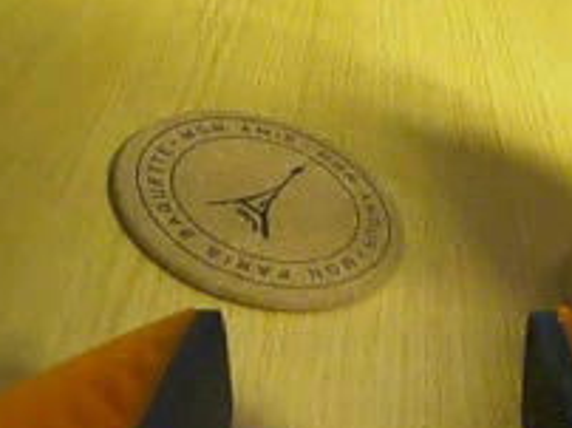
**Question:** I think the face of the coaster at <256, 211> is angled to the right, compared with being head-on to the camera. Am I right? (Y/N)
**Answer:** Y

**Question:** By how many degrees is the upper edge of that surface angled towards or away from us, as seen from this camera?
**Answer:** 44 degrees away

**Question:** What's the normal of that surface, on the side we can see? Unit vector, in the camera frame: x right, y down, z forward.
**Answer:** x=0.30, y=-0.67, z=-0.68

